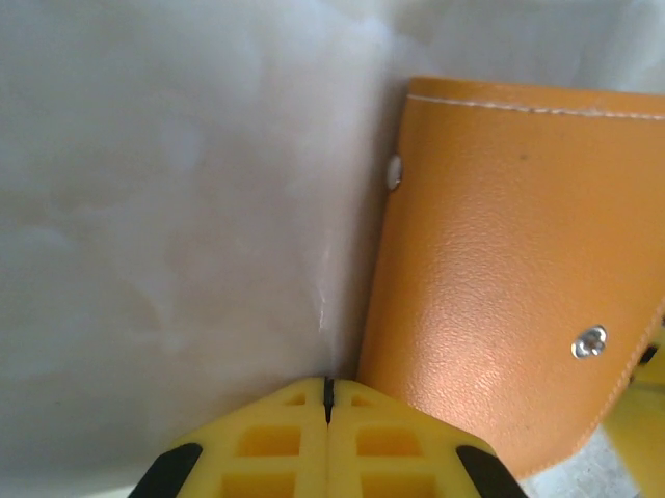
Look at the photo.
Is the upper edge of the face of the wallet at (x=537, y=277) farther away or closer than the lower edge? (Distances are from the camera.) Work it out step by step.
Normal (right, down, forward): (0.30, 0.44, -0.85)
Result: closer

